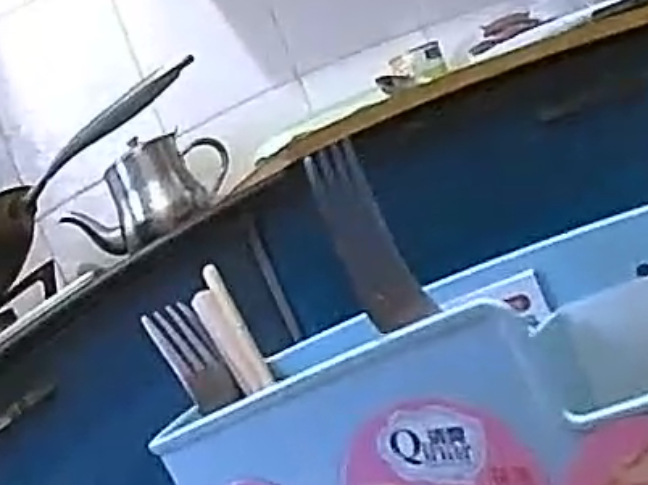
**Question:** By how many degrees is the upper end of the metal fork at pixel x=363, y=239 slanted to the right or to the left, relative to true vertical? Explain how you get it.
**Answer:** Ends: upper x=324, y=149; lower x=404, y=329
Axis, lower to upper (right, down, forward): (-0.44, -0.89, -0.09)
Up: (-0.44, -0.90, -0.02)
Result: 0 deg

